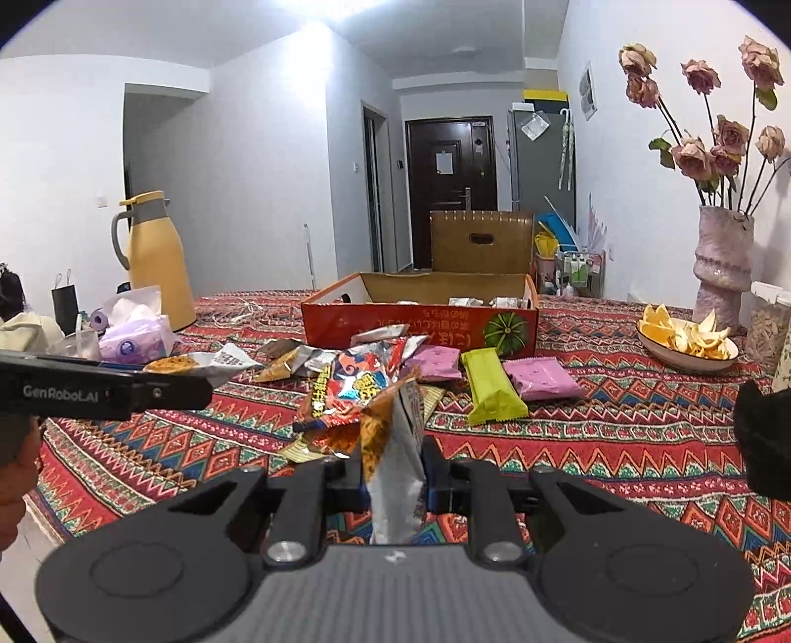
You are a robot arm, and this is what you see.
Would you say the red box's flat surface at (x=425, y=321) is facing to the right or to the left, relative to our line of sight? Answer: To the left.
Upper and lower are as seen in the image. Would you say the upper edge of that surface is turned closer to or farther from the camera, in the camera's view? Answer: Closer to the camera.
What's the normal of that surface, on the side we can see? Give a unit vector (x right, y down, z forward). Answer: [-0.27, 0.33, -0.90]
